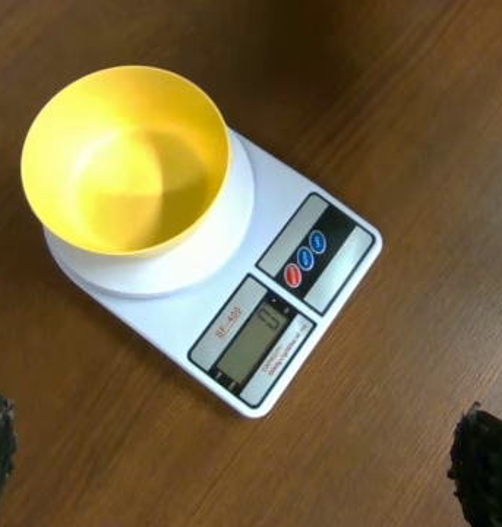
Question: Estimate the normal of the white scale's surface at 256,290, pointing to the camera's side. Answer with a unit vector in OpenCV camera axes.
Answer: x=0.09, y=-0.22, z=-0.97

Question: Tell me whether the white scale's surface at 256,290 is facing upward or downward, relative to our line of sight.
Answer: Up

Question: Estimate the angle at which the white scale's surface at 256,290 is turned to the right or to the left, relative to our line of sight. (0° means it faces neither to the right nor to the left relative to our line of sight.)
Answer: Right by 6°

